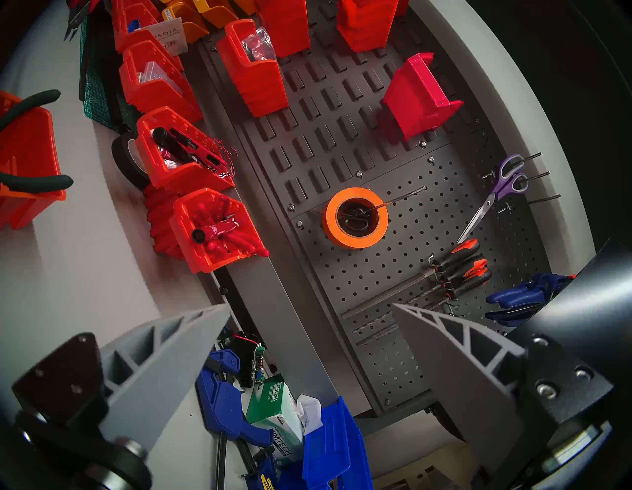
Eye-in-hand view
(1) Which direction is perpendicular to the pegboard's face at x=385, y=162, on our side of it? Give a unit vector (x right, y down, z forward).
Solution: [0.00, 0.01, -1.00]
